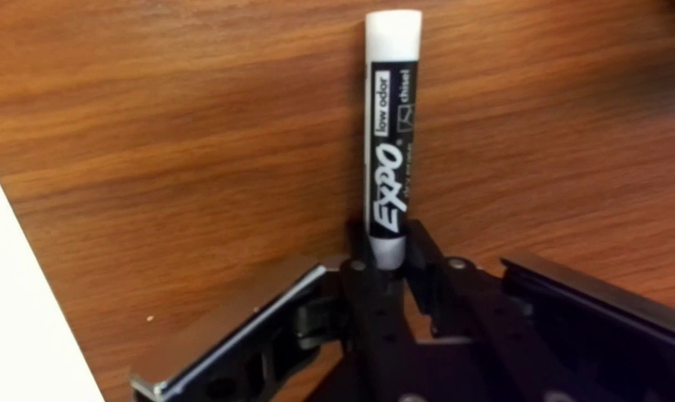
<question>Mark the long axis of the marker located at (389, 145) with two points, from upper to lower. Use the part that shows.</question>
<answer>(394, 10) and (385, 269)</answer>
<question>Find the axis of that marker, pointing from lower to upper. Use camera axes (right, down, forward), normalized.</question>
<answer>x=-0.02, y=-0.92, z=-0.39</answer>
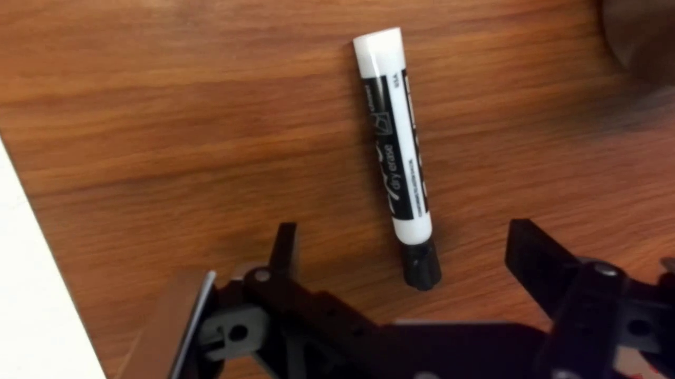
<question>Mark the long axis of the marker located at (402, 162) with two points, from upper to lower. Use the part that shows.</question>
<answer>(377, 31) and (426, 290)</answer>
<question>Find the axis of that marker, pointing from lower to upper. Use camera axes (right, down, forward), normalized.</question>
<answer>x=-0.24, y=-0.91, z=-0.35</answer>
